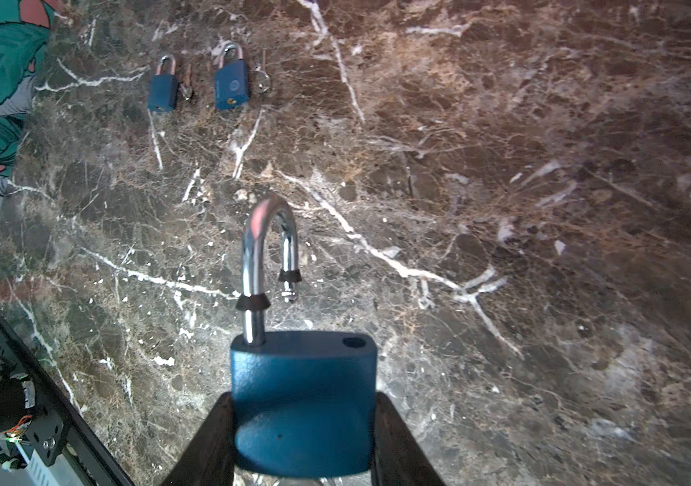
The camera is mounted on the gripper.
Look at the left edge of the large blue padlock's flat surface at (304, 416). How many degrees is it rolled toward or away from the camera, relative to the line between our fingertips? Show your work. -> Normal (right, down, forward): x=0.14, y=0.10, z=-0.99
Line between the fingertips: x=0.98, y=0.00, z=0.17
Result: 2 deg away
